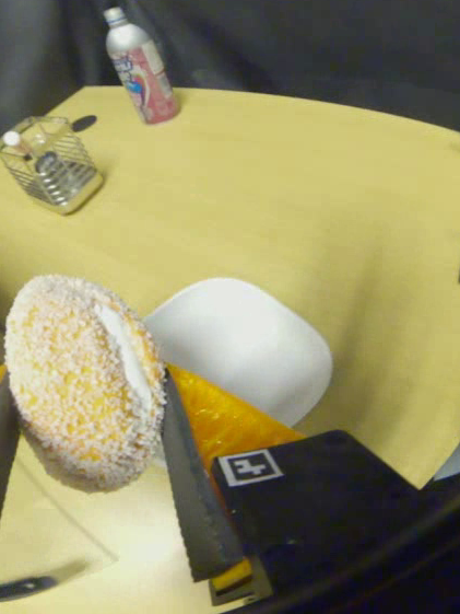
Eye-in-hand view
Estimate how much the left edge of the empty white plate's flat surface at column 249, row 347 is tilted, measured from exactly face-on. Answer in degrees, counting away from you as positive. 3
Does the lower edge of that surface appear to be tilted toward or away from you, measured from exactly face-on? Toward me.
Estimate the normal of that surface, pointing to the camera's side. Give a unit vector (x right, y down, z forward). (-0.11, -0.41, -0.90)
